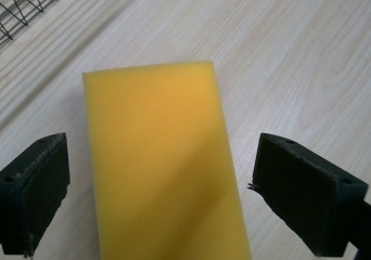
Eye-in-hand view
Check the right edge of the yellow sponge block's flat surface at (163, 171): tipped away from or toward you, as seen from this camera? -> away
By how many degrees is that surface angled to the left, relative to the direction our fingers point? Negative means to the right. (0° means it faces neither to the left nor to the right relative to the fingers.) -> -4
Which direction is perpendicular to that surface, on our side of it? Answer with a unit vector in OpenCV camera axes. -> [0.25, -0.17, -0.95]
